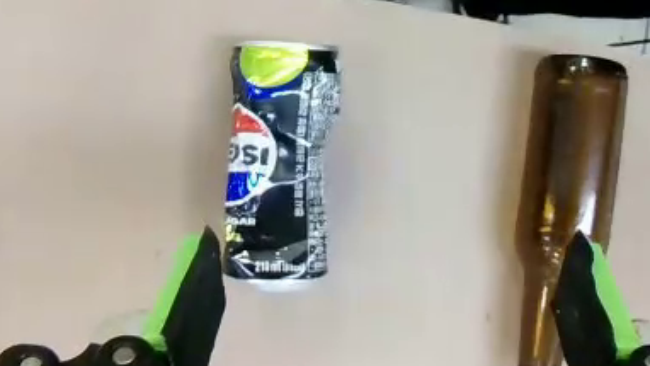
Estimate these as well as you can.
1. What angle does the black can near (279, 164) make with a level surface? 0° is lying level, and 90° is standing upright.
2°.
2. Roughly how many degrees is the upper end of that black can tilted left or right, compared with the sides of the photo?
Right by 3°.
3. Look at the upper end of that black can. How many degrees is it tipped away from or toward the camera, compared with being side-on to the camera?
Toward the camera by 6°.
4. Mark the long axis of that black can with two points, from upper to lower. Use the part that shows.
(287, 42) and (273, 287)
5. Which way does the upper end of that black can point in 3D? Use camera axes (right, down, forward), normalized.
x=0.06, y=-0.99, z=-0.12
